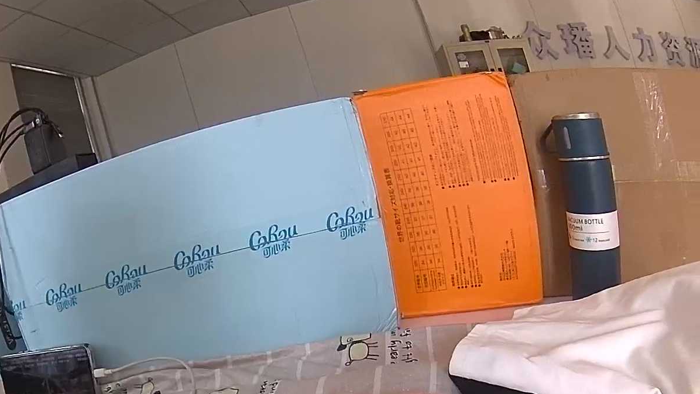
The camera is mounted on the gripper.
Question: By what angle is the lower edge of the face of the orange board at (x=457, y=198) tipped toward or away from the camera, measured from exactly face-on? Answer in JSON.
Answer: {"direction": "away", "degrees": 4}

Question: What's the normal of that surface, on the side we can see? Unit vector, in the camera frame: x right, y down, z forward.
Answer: x=-0.17, y=0.07, z=-0.98

